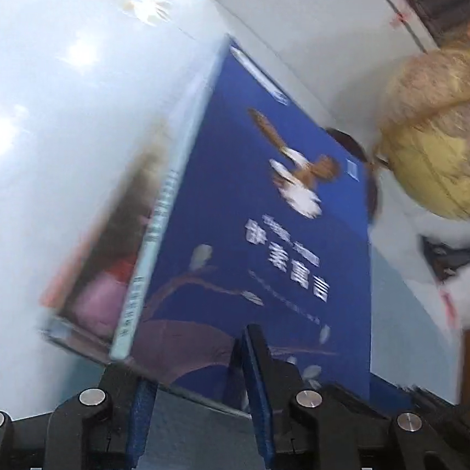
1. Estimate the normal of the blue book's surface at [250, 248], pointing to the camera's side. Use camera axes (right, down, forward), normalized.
(0.64, -0.33, -0.69)
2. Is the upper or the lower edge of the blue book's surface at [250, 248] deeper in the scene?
upper
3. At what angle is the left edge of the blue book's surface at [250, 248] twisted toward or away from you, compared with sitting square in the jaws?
toward by 34°
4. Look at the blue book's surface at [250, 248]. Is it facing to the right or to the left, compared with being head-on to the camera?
right
